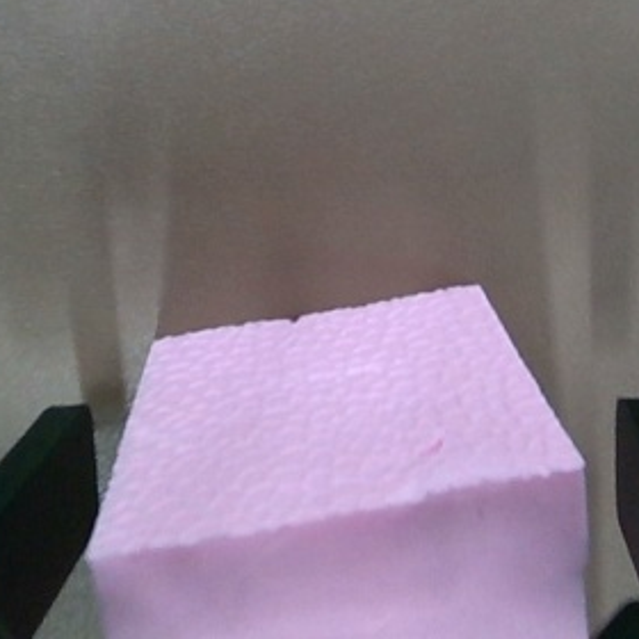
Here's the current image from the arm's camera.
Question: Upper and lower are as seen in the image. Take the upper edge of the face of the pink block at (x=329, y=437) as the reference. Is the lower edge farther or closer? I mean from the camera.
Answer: closer

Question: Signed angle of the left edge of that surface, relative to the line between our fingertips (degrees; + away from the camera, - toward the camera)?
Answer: 5

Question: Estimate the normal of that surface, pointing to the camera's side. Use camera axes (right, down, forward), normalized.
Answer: x=-0.13, y=-0.90, z=-0.42

